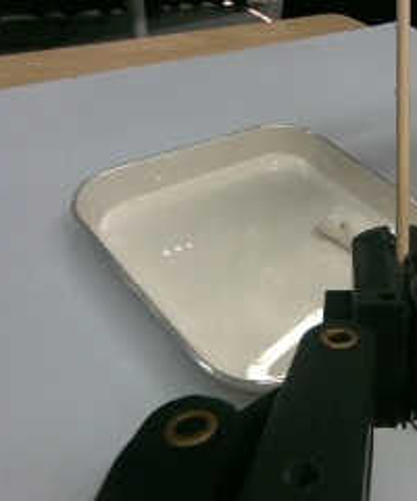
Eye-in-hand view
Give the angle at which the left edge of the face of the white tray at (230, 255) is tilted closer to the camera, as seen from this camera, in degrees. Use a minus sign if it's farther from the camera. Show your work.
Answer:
Normal (right, down, forward): x=-0.03, y=-0.71, z=-0.70
Result: 0
